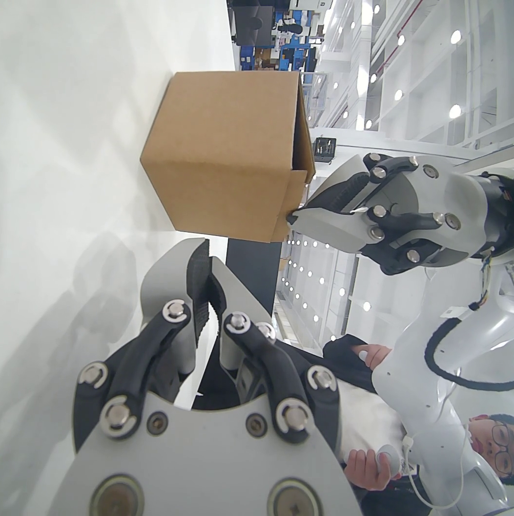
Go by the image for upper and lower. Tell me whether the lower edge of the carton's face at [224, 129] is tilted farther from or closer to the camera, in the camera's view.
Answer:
closer
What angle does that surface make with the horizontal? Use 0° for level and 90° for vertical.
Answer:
89 degrees
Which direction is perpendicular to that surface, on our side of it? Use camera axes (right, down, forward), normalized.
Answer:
(0.10, -0.36, -0.93)
